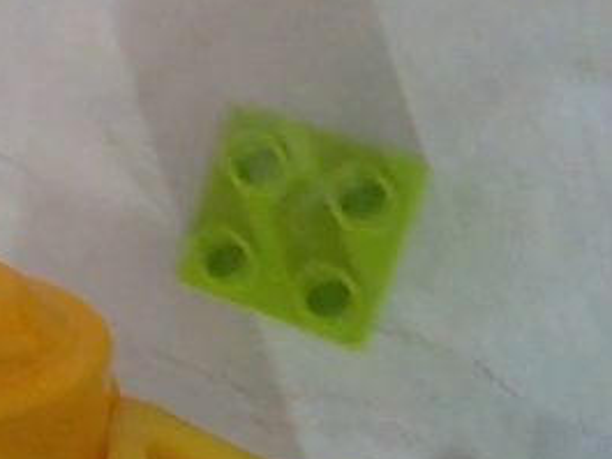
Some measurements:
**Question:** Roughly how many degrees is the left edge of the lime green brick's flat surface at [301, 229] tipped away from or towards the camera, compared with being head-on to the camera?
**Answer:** Away from the camera by 2°

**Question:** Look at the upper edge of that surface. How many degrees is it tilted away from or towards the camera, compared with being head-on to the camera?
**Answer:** Towards the camera by 2°

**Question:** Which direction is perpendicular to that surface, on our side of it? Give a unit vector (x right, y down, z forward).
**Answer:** (-0.03, 0.04, -1.00)

